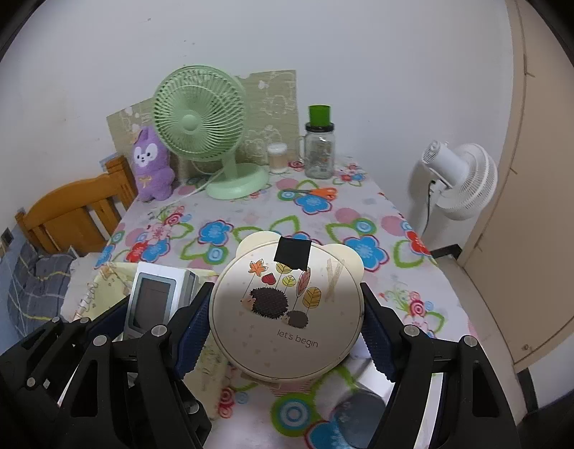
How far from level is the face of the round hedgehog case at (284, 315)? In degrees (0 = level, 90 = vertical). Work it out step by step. Normal (right, down, forward): (-0.08, -0.65, -0.76)
Up: (-0.07, -0.77, -0.64)
Result: 10 deg.
